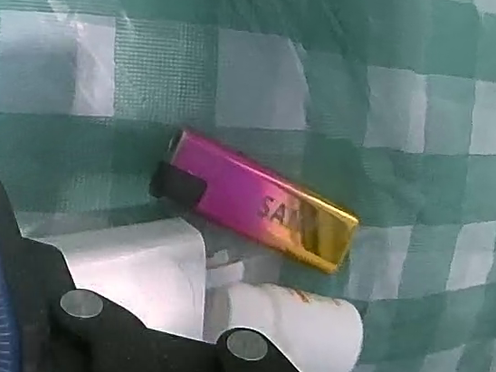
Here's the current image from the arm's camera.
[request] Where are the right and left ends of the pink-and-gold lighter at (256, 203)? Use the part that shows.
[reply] (348, 250) and (163, 155)
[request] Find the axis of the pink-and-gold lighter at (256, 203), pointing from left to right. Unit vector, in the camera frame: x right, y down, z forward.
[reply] [0.78, 0.40, 0.49]
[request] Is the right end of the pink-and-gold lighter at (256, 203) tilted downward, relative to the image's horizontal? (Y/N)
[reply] Y
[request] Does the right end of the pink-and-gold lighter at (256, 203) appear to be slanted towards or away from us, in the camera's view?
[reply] away
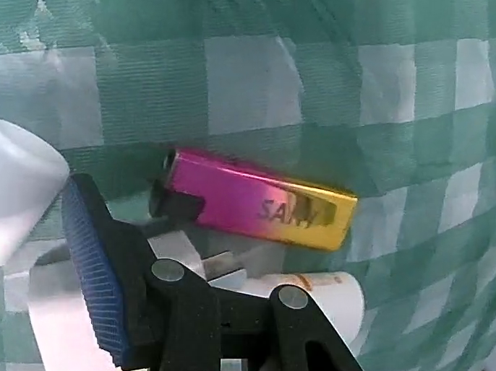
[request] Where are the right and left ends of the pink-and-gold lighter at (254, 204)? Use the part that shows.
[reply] (350, 228) and (156, 177)
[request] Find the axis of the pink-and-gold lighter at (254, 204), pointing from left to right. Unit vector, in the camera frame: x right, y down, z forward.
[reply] [0.82, 0.24, 0.52]
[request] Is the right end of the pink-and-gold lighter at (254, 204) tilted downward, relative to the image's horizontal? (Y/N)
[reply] Y
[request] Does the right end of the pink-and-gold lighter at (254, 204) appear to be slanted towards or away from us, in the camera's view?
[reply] away
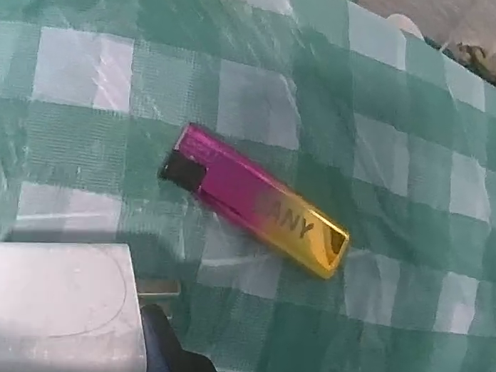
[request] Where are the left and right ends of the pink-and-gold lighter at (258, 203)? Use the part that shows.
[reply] (173, 146) and (340, 263)
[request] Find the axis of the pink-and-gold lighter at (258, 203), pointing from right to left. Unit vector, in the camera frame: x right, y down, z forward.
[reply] [-0.80, -0.52, -0.30]
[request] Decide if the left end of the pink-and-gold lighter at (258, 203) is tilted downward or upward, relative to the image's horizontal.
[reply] up
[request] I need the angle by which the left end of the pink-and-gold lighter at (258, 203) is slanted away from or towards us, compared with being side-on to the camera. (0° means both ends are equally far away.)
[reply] towards by 21°
